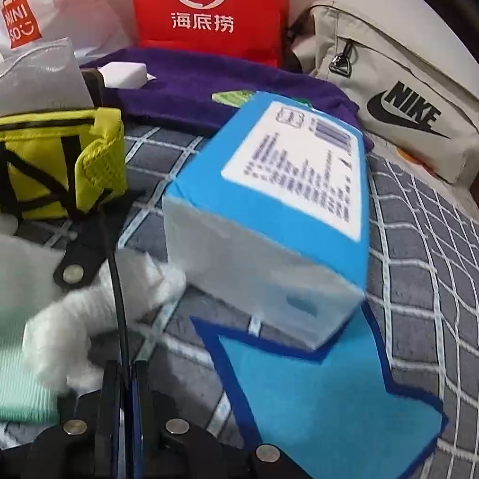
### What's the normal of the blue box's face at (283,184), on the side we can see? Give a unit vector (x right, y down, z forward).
[0.19, -0.64, -0.74]

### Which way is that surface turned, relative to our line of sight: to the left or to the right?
To the right

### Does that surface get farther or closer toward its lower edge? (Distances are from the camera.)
Closer

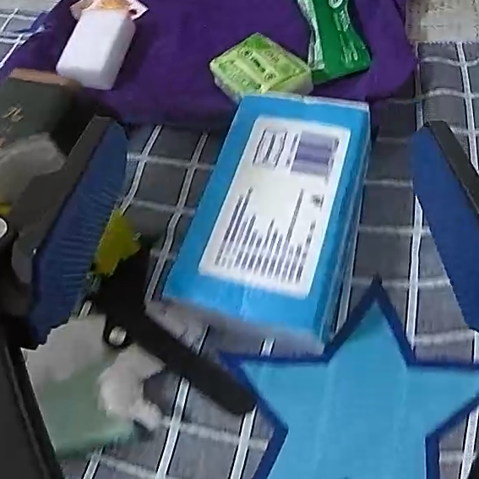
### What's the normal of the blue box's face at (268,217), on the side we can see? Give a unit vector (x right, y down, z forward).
[-0.20, -0.39, -0.90]

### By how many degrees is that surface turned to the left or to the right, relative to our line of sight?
To the left by 10 degrees

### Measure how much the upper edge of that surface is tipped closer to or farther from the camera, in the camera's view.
Farther from the camera by 25 degrees

